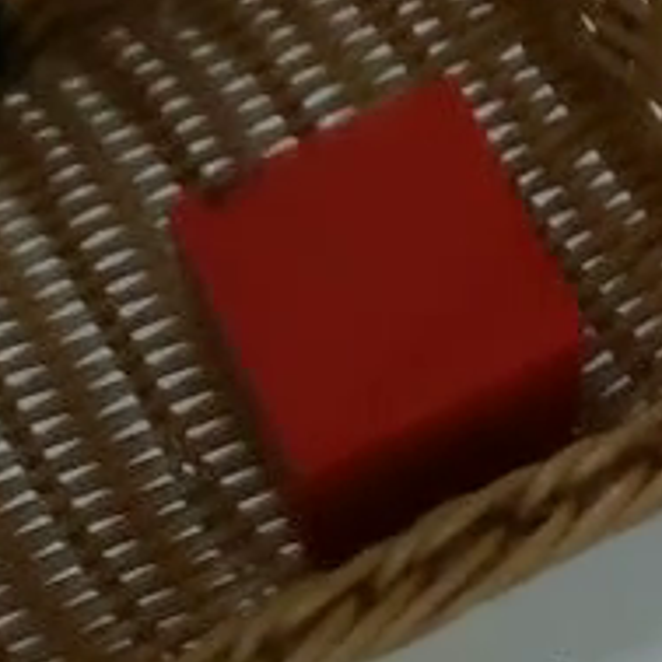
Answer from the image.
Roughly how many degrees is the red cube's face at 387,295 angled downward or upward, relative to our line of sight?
Up by 28°

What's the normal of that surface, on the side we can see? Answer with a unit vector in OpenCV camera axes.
(-0.12, -0.46, -0.88)

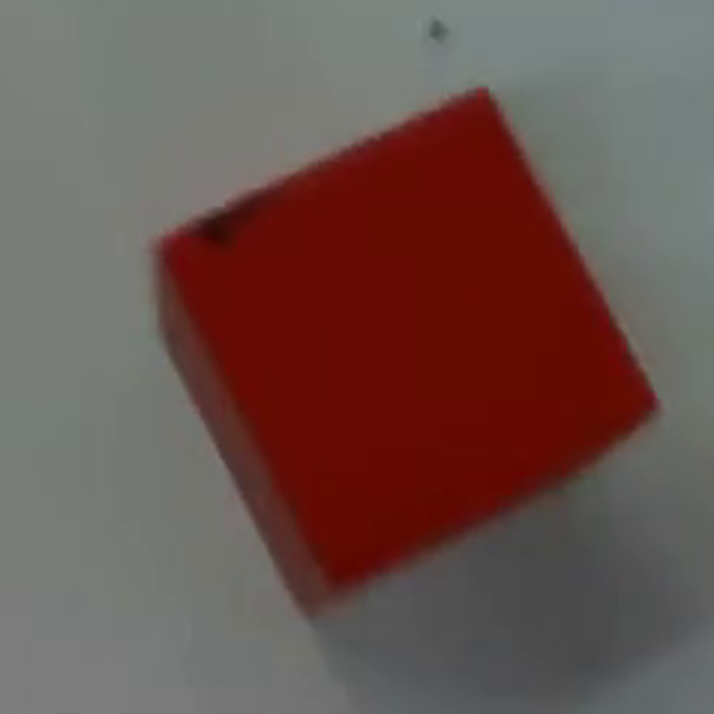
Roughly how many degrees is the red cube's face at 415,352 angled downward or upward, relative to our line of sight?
Up by 10°

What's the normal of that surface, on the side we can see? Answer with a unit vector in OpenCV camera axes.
(0.09, -0.18, -0.98)

